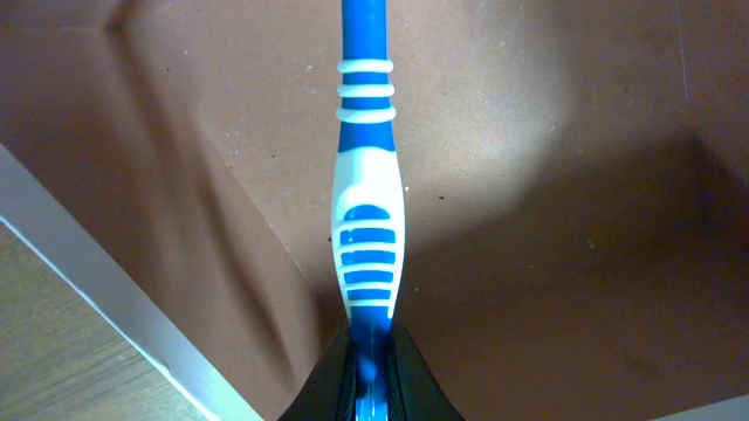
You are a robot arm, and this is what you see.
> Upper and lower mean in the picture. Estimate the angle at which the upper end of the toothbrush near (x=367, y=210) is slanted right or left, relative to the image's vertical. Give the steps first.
Ends: upper (x=361, y=0); lower (x=374, y=419)
Result: 2 degrees left
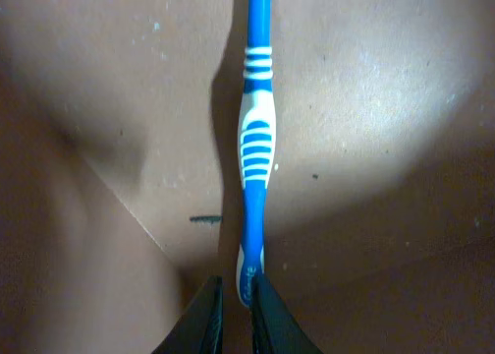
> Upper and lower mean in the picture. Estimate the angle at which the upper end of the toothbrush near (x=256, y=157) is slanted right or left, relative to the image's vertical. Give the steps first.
Ends: upper (x=259, y=0); lower (x=253, y=306)
Result: 1 degree right
